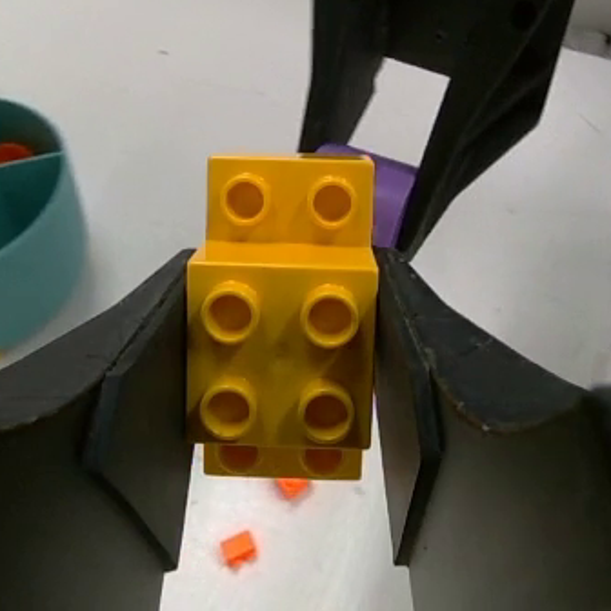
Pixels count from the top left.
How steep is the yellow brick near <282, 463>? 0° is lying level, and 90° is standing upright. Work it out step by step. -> Ends: right <361, 466>; left <203, 459>
Axis, left to right (right, down, forward): x=1.00, y=0.03, z=-0.05
Up: x=0.02, y=-0.56, z=-0.83
Result: 2 deg.
